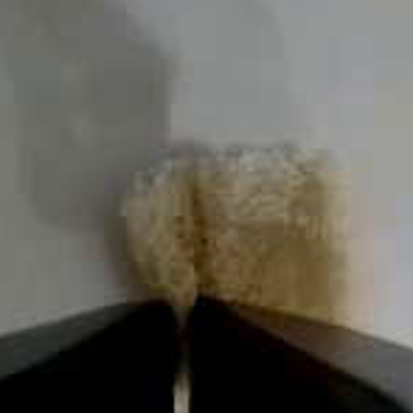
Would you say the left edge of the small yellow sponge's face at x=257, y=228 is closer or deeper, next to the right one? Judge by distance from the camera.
closer
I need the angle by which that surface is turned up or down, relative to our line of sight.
18° down
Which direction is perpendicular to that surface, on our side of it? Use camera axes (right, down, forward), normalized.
(0.20, 0.25, -0.95)
